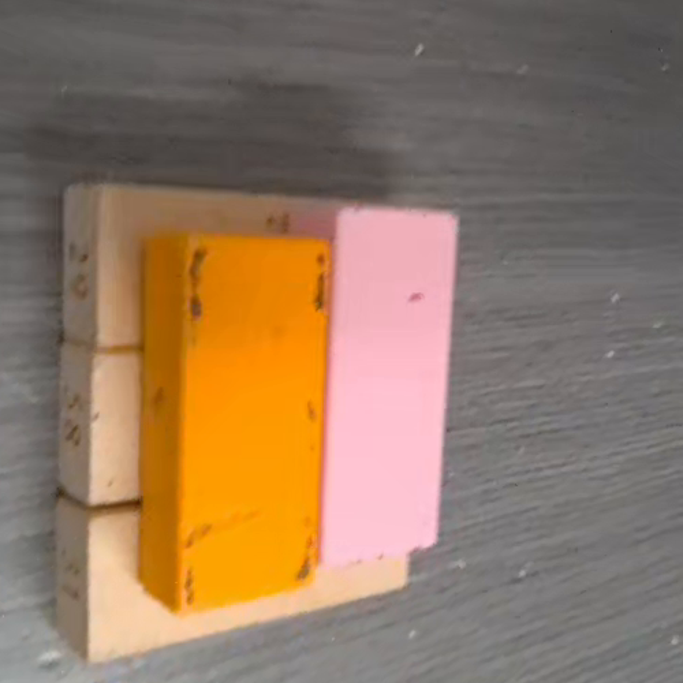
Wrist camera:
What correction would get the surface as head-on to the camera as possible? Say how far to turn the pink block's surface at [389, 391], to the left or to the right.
Turn it to the left by 44°.

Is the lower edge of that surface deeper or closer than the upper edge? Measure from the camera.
Deeper.

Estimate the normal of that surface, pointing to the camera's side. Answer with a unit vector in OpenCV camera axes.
(0.64, 0.11, -0.76)

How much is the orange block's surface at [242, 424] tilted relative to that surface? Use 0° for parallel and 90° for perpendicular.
1°.

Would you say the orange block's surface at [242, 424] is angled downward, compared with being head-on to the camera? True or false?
True.

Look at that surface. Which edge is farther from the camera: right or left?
The right edge.

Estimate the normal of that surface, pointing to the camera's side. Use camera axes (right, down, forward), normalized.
(0.63, 0.11, -0.77)

